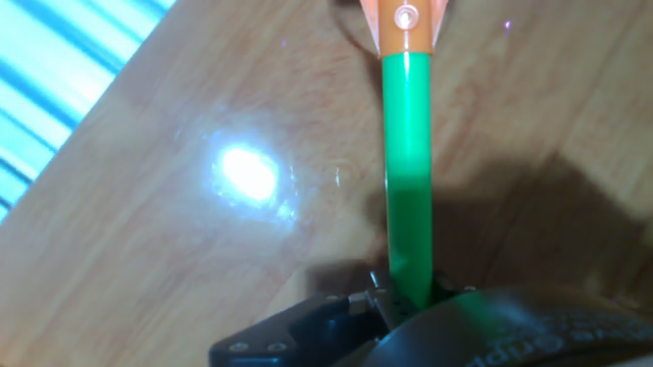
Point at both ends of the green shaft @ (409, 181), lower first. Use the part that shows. (414, 308) and (404, 53)
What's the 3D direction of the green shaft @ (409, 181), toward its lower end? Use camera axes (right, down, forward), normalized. x=0.04, y=1.00, z=0.01
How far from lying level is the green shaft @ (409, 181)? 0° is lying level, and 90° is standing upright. 2 degrees
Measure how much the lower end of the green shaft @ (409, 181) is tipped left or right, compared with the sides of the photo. Right by 2 degrees
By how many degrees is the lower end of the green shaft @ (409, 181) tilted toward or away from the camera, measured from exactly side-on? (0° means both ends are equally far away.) Away from the camera by 1 degree
